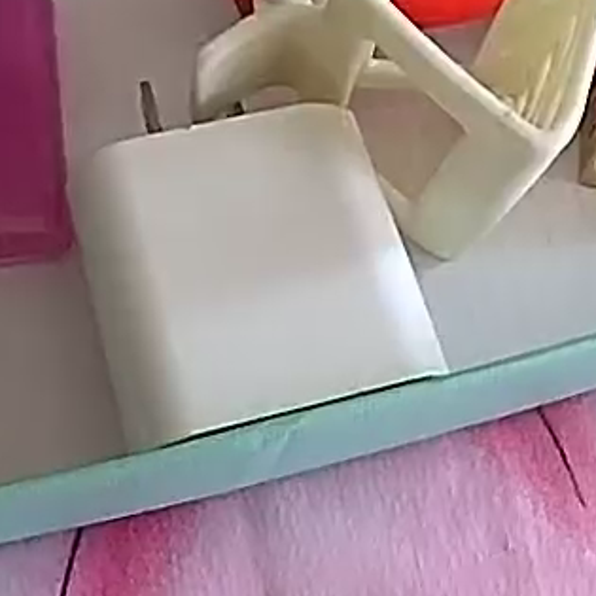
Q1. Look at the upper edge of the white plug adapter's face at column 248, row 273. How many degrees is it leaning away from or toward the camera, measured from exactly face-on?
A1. 24 degrees away.

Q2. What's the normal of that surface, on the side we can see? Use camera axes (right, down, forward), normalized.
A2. x=0.13, y=-0.39, z=-0.91

